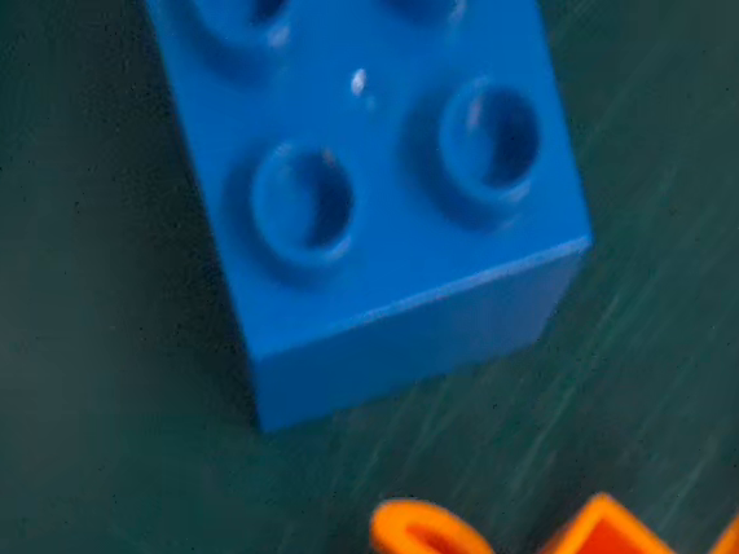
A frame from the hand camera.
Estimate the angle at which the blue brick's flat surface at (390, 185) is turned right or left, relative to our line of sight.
3 degrees right.
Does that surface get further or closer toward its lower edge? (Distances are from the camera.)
Closer.
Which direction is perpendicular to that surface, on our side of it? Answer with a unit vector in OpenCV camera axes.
x=0.02, y=-0.45, z=-0.89
